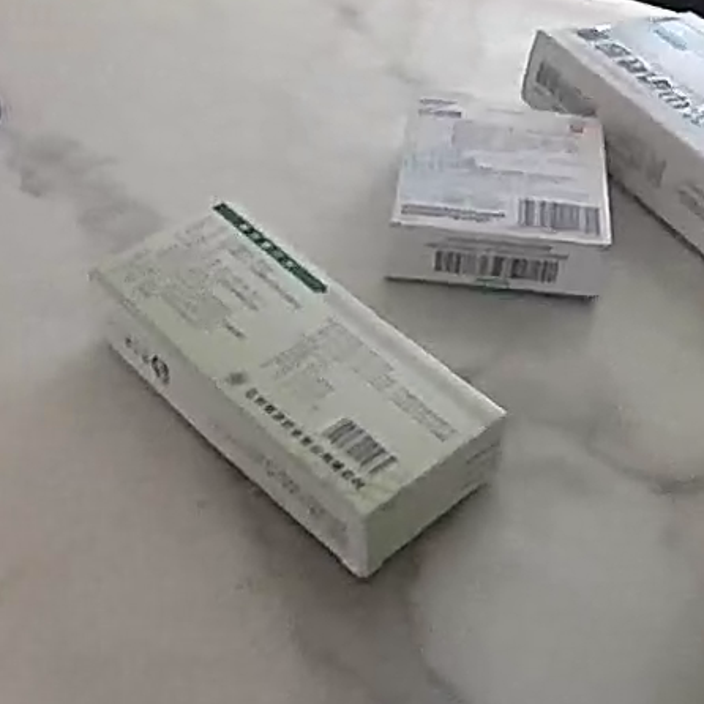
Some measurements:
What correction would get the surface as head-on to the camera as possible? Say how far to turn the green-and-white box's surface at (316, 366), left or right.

turn it left by 3°

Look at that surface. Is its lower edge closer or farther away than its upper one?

closer

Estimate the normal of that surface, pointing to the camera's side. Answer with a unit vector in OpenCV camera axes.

[0.06, -0.75, -0.66]

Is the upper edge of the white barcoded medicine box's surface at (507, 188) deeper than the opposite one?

yes

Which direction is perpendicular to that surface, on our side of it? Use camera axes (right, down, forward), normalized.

[0.03, -0.75, -0.66]

